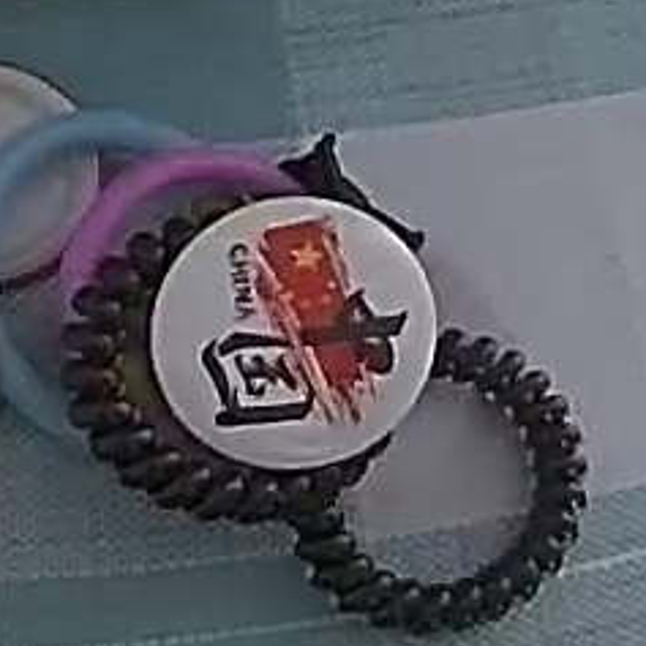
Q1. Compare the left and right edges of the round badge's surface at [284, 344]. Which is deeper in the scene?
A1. Right

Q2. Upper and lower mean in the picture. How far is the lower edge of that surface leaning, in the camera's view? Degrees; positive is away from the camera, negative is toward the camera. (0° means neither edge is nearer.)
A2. -6

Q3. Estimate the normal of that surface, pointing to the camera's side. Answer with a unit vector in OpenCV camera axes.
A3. x=0.26, y=-0.11, z=-0.96

